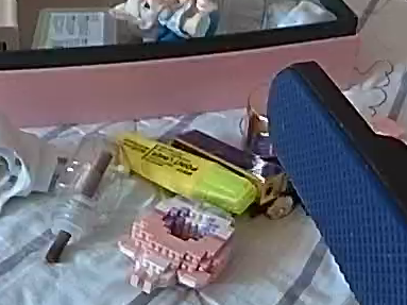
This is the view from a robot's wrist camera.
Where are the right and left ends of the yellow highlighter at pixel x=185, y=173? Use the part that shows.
x=255, y=202 and x=115, y=143
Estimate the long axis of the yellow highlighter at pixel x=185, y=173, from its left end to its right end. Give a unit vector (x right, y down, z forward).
x=0.76, y=0.31, z=-0.57
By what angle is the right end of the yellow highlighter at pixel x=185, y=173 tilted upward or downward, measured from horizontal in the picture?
Down by 23°
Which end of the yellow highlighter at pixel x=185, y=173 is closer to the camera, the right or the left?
Right
